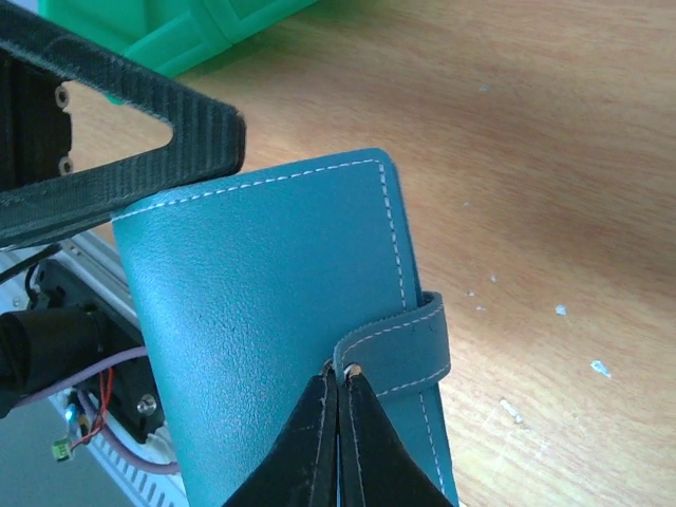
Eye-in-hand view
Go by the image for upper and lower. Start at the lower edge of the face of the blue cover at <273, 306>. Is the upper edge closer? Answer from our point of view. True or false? True.
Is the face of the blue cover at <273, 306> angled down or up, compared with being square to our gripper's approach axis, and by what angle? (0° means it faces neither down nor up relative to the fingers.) Up by 19 degrees.
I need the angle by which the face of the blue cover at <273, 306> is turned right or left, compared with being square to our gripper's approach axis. Right by 5 degrees.
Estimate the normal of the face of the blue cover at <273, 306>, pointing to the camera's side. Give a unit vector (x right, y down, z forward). (0.07, 0.13, -0.99)
